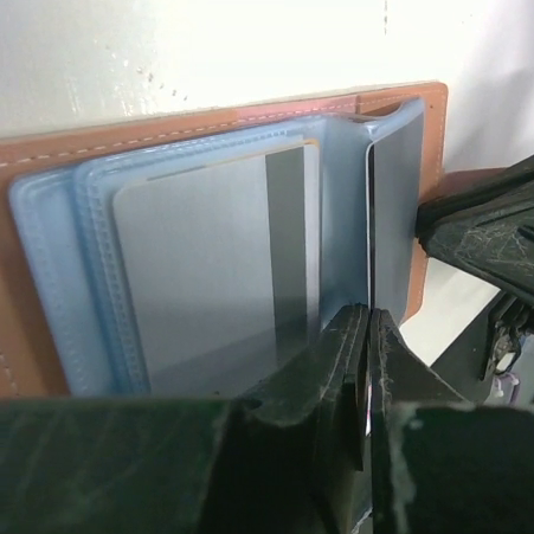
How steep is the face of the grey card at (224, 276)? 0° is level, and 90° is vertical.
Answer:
1°
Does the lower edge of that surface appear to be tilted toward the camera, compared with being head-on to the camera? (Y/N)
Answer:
N
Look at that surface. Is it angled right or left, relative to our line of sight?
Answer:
right
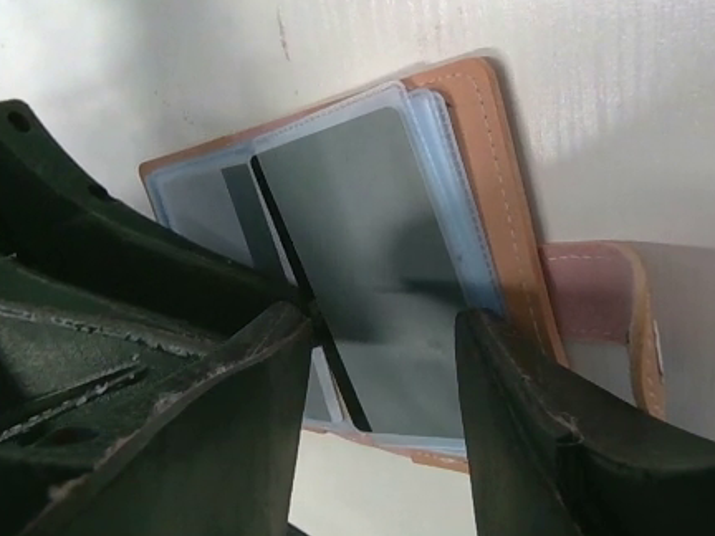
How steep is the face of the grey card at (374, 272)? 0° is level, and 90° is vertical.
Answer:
2°
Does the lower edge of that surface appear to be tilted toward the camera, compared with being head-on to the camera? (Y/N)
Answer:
N
